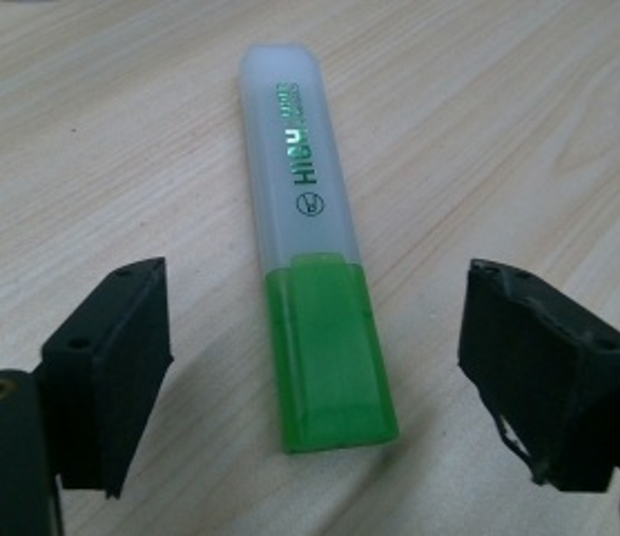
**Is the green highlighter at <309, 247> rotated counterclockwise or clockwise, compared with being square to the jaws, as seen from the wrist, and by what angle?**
9° counterclockwise

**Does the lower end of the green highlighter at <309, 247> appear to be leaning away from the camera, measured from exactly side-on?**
no

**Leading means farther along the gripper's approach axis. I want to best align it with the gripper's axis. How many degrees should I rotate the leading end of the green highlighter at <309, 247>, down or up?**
turn it 46° down

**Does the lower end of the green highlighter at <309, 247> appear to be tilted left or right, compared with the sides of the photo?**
right

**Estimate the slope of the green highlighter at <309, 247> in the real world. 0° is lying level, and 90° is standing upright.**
2°

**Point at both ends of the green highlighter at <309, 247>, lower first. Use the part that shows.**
<343, 447> and <274, 42>

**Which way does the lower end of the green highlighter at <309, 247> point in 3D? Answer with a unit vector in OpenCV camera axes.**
x=0.15, y=0.89, z=-0.44

